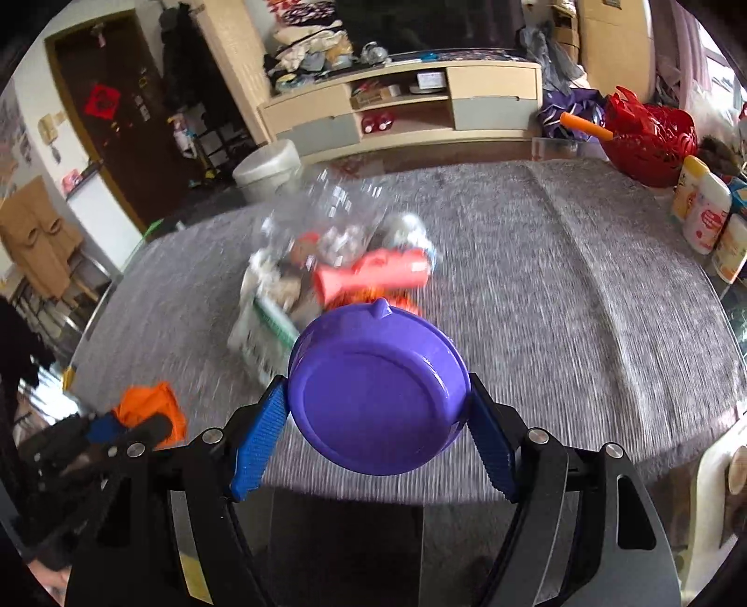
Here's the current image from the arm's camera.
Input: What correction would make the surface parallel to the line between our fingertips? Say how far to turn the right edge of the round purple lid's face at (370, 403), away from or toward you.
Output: turn it 6° away from me
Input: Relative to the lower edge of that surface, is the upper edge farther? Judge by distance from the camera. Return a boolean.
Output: false
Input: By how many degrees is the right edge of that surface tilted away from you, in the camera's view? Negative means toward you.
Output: -7
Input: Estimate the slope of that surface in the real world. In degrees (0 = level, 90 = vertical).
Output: 45°
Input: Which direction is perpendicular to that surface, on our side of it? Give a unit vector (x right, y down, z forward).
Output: x=-0.10, y=0.12, z=-0.99
